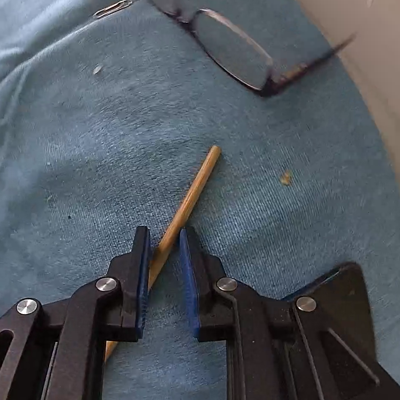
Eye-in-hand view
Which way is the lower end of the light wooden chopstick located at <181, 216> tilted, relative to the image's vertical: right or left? Left
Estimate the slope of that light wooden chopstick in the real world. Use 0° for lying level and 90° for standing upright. 1 degree
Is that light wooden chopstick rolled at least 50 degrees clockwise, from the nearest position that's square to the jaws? No
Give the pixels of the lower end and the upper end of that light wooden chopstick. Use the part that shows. <144, 286> and <216, 145>
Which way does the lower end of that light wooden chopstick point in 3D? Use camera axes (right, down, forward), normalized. [-0.45, 0.89, -0.02]
